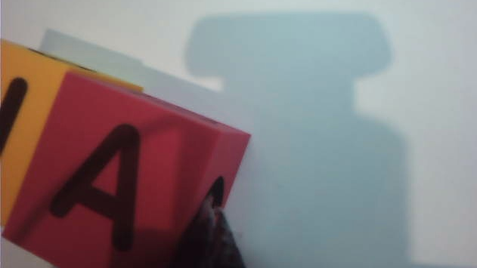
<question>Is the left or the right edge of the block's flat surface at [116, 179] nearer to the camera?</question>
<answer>the right edge</answer>
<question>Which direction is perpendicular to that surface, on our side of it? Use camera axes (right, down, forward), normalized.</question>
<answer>x=-0.19, y=-0.02, z=-0.98</answer>
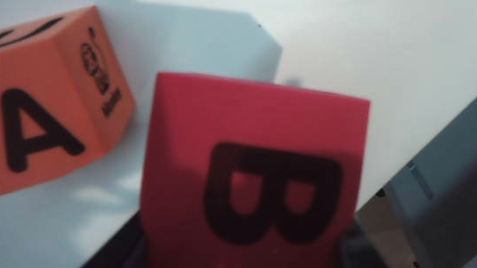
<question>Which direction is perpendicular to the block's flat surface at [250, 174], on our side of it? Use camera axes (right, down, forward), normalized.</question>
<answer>x=-0.12, y=0.17, z=-0.98</answer>
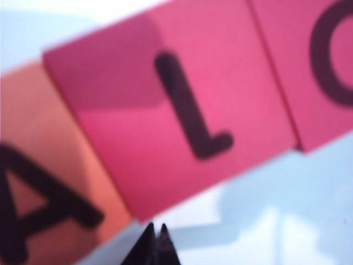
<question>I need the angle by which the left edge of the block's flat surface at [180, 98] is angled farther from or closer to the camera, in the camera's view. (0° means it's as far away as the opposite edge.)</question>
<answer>closer to the camera by 10°</answer>
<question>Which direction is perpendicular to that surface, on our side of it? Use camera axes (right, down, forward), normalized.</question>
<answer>x=0.16, y=0.16, z=-0.97</answer>
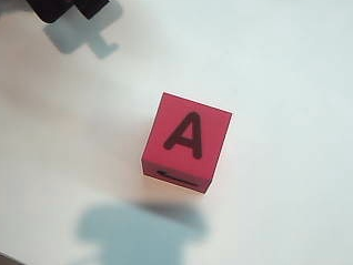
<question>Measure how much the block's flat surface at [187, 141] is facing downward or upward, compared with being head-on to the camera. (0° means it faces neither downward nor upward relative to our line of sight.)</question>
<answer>upward by 15°</answer>
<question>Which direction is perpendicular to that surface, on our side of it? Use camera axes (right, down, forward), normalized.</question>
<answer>x=0.04, y=-0.28, z=-0.96</answer>
